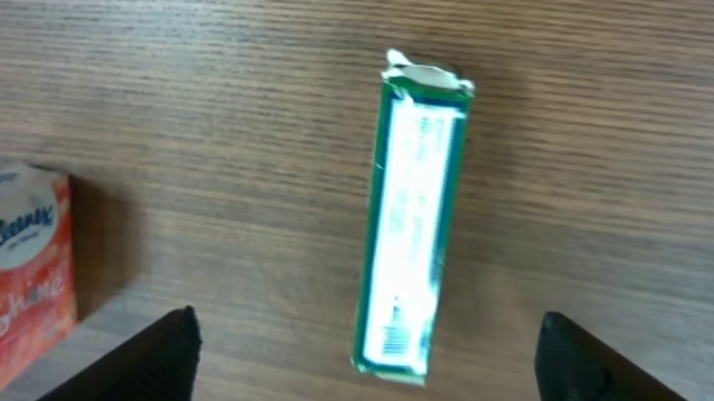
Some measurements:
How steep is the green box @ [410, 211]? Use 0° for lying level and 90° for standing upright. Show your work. Ends: lower [386, 378]; upper [431, 54]
Axis, upper to lower (right, down, forward): x=-0.10, y=0.93, z=0.37
Up: x=-0.20, y=0.36, z=-0.91
Result: 1 degree
